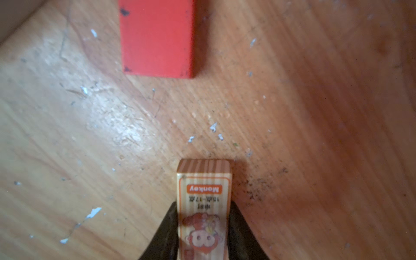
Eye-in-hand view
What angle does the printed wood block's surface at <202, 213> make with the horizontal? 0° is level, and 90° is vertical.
4 degrees

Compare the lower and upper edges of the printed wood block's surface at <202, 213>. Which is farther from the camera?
The lower edge

